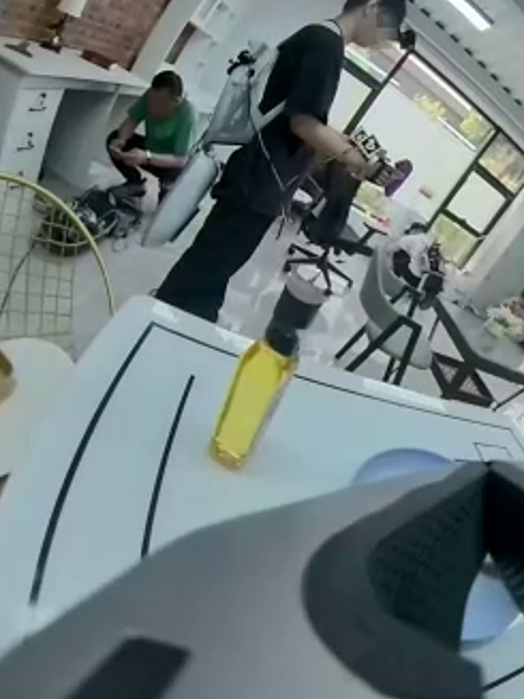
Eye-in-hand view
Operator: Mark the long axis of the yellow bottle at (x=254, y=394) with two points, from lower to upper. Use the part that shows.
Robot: (x=224, y=465) and (x=288, y=328)
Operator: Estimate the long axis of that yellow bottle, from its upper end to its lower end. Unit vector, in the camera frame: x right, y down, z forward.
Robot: x=-0.37, y=0.76, z=0.53
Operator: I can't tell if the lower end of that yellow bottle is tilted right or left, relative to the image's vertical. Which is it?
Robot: Left.
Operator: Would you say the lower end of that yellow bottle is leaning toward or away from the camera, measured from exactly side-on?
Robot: Away from the camera.
